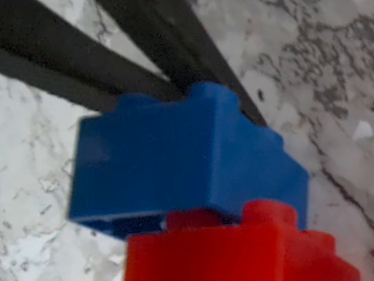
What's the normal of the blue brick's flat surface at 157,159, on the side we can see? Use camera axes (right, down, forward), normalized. x=-0.62, y=-0.37, z=-0.69
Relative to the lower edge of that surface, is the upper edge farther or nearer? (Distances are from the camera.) farther
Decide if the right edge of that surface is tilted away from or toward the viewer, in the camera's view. toward
